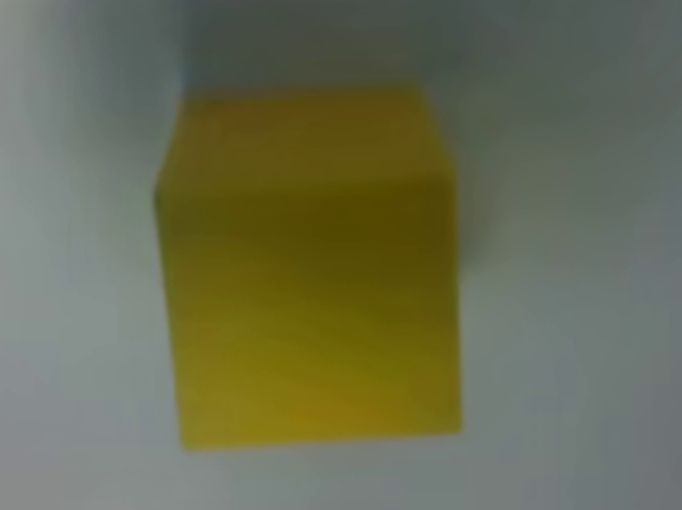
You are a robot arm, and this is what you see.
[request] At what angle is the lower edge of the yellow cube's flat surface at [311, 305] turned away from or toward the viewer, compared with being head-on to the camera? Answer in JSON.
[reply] {"direction": "away", "degrees": 25}
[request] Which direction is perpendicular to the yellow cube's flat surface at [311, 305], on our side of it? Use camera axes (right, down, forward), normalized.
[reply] (0.03, 0.38, -0.92)
